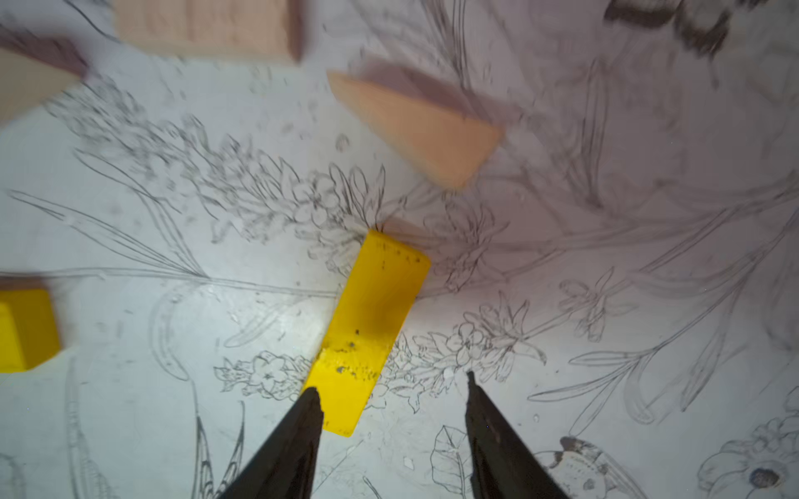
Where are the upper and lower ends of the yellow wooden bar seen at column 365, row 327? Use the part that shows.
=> column 401, row 242 and column 323, row 428
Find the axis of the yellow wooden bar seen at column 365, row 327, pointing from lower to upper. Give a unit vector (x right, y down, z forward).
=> x=0.41, y=-0.90, z=-0.16
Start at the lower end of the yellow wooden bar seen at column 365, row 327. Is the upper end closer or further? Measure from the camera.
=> Closer.
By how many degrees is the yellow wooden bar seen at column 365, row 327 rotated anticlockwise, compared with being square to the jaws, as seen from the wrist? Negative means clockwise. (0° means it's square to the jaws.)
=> -24
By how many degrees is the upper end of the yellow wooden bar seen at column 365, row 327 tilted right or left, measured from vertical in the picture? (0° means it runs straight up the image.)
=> 23° right.
